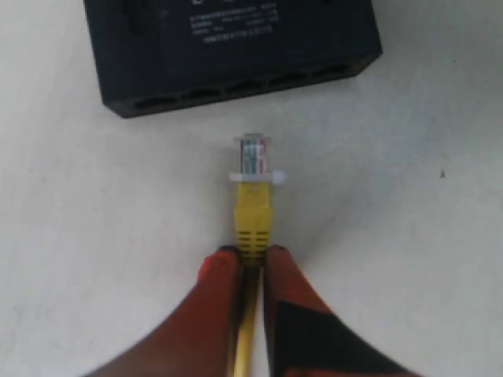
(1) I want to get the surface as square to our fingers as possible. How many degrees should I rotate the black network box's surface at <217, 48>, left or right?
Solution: turn it left by 3°
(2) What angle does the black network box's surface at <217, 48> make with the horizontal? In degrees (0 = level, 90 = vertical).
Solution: 3°
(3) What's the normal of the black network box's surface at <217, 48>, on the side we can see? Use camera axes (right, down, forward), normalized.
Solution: [0.05, 0.02, -1.00]
